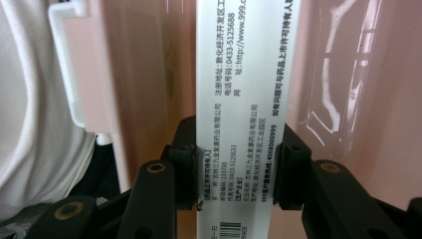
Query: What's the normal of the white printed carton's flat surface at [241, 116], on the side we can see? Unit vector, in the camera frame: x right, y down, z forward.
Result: [-0.02, 0.31, -0.95]
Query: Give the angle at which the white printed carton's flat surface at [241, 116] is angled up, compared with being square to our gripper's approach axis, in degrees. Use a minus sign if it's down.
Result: -1
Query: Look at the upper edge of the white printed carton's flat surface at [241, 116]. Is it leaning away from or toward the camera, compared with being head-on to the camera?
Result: toward
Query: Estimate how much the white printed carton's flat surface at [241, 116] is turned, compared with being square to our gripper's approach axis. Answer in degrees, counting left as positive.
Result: 1
